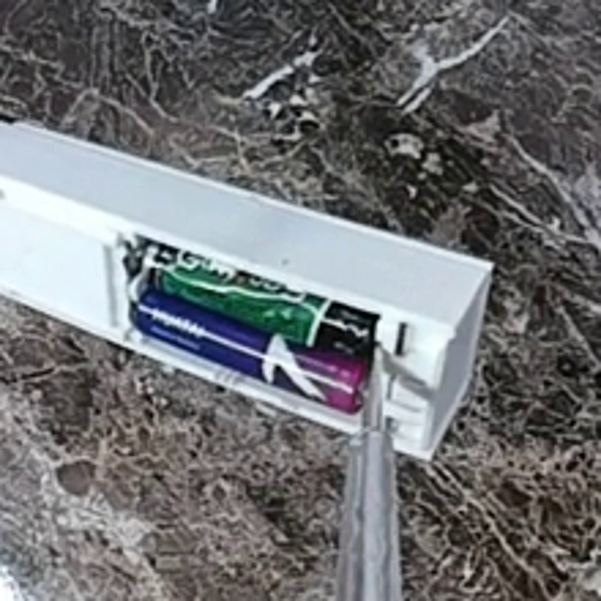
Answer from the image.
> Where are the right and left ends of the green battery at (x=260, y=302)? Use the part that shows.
(x=374, y=342) and (x=145, y=261)
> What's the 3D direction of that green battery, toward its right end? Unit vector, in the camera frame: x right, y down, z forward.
(0.90, 0.30, -0.32)
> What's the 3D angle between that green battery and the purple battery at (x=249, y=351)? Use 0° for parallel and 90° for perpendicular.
1°
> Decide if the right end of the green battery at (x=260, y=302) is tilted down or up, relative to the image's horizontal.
Down
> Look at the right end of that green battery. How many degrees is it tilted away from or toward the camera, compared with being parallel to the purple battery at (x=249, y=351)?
0°
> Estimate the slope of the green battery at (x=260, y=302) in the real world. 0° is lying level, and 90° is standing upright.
4°
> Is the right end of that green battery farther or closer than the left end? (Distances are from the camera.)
Closer
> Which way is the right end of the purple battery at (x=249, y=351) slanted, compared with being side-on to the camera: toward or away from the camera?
Toward
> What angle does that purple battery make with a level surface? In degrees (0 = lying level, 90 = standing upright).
4°
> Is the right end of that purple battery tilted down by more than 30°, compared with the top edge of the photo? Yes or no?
No
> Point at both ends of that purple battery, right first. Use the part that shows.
(x=365, y=394) and (x=135, y=305)
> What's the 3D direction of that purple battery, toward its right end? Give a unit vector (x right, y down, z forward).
(0.89, 0.32, -0.32)
